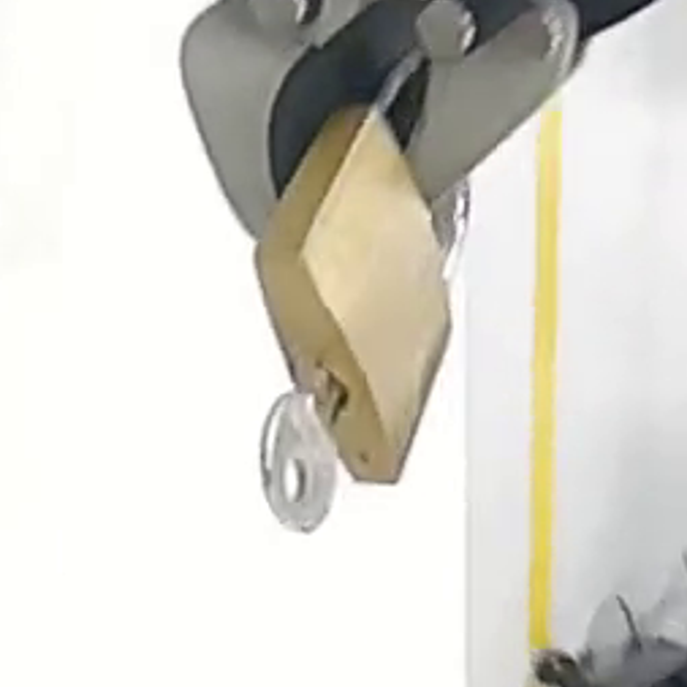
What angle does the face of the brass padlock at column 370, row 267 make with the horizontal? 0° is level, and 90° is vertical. 11 degrees
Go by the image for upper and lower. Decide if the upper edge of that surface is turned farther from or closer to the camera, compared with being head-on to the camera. farther
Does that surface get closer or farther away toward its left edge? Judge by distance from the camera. closer
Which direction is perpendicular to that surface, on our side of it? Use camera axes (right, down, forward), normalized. (0.84, -0.10, -0.53)
